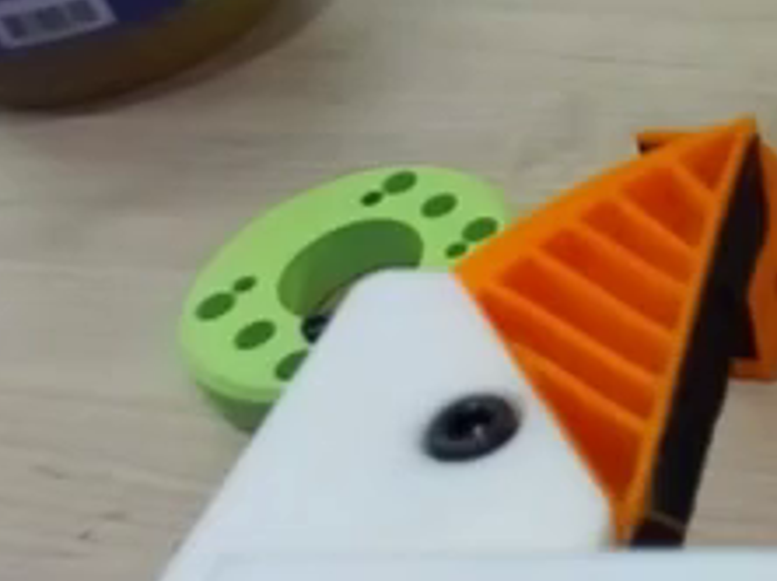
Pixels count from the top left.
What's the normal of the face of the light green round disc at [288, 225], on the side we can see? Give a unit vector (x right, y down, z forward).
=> [-0.33, -0.68, -0.65]
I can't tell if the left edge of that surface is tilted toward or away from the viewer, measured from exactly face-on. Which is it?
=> Away from the viewer
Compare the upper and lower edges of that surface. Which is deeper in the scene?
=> The upper edge
